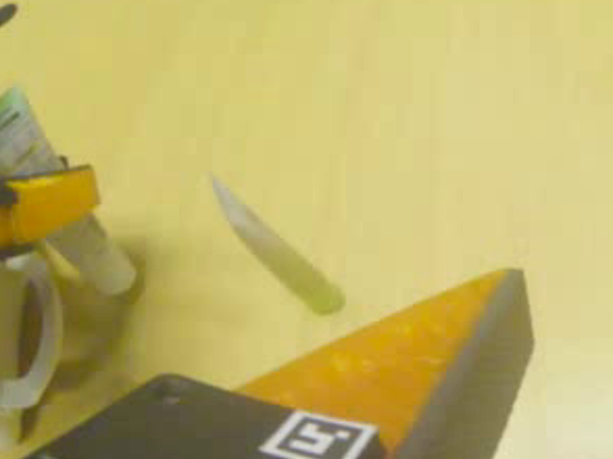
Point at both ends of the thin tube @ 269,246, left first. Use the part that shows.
205,179 and 338,310

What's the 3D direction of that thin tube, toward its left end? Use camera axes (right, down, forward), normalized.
(-0.43, -0.54, -0.72)

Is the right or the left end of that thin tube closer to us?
the left end

